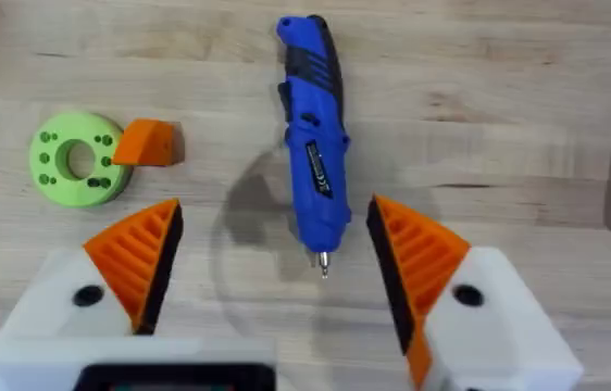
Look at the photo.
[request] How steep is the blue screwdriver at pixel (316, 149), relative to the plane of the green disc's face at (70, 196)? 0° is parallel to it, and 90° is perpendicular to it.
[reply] 3 degrees.
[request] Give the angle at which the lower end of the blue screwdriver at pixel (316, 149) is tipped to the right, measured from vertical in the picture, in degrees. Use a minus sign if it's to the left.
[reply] 4
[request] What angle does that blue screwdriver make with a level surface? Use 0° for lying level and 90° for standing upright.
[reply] 3 degrees.
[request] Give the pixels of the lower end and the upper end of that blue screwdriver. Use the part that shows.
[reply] (325, 277) and (306, 13)
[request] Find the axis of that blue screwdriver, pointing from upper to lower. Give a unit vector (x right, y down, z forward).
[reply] [0.07, 1.00, 0.02]
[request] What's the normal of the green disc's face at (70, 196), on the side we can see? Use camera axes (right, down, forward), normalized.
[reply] [0.05, 0.06, -1.00]
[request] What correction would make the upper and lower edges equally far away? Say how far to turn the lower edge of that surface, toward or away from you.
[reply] Turn it 4 degrees toward me.
